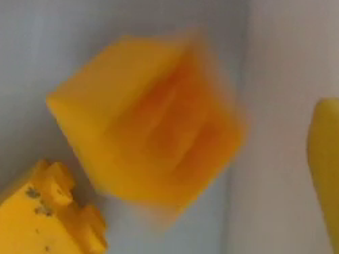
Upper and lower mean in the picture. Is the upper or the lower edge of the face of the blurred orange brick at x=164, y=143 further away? upper
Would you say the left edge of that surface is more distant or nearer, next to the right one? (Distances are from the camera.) nearer
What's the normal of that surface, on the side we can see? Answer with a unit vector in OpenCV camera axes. x=0.43, y=-0.26, z=-0.86
